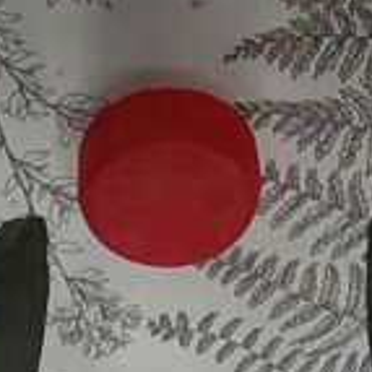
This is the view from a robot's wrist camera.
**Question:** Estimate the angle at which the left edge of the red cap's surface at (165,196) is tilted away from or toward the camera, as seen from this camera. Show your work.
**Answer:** Normal (right, down, forward): (0.10, 0.56, -0.82)
Result: Toward by 6 deg.

